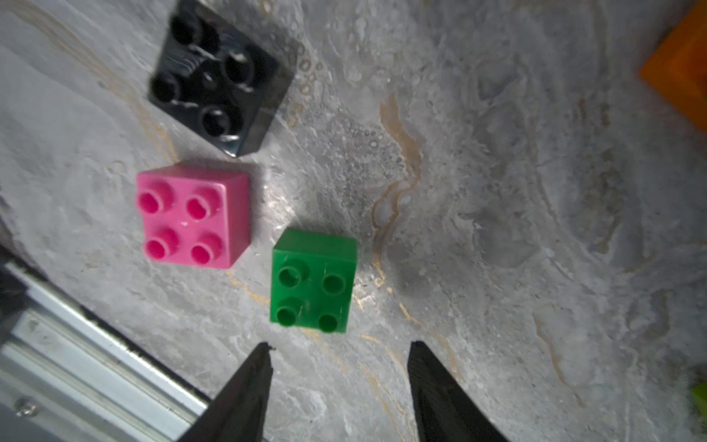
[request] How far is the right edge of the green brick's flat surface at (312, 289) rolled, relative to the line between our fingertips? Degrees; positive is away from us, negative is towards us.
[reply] -4
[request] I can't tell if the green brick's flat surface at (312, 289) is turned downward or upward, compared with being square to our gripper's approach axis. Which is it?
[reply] up
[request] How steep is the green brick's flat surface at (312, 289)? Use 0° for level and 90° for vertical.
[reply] 6 degrees
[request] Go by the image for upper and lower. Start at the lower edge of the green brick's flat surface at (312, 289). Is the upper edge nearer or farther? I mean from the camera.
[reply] nearer
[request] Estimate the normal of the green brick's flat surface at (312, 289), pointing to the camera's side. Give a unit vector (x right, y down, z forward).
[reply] [-0.04, 0.23, -0.97]
